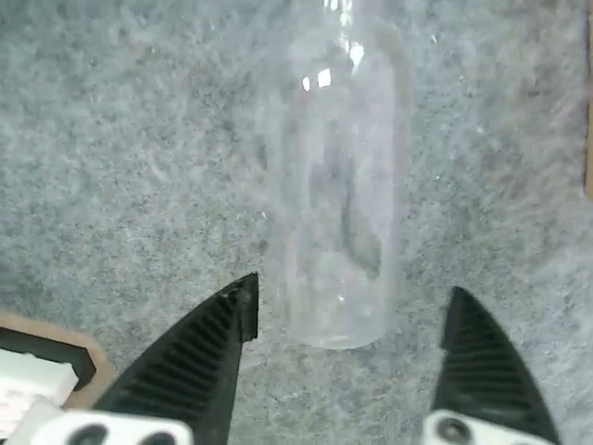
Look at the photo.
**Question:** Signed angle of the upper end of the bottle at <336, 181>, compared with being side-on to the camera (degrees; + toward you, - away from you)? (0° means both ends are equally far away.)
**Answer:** 20

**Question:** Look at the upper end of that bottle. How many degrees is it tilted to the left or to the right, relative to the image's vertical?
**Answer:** Right by 1 deg.

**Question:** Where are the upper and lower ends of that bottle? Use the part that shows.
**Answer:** <340, 0> and <332, 348>

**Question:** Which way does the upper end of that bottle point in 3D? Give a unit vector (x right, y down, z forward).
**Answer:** (-0.02, -0.92, -0.38)

